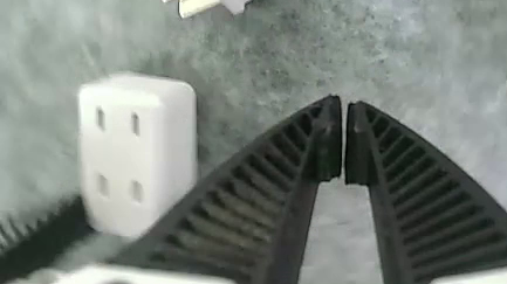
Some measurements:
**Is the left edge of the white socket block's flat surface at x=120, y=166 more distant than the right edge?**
Yep

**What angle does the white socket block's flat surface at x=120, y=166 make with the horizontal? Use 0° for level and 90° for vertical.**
5 degrees

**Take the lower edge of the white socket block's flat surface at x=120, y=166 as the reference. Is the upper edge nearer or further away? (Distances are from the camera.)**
Nearer

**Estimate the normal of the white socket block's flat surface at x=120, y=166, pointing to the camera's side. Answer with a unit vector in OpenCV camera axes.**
x=-0.38, y=0.32, z=-0.87

